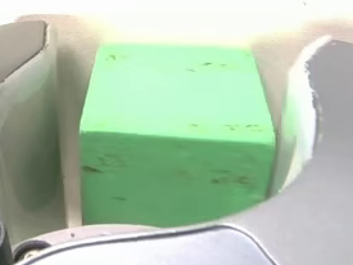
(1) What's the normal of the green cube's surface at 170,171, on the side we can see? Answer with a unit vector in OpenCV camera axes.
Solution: (-0.02, 0.57, -0.82)
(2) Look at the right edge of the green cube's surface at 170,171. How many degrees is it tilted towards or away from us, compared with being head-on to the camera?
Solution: 2 deg towards
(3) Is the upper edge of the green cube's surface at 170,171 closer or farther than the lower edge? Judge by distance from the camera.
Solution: closer
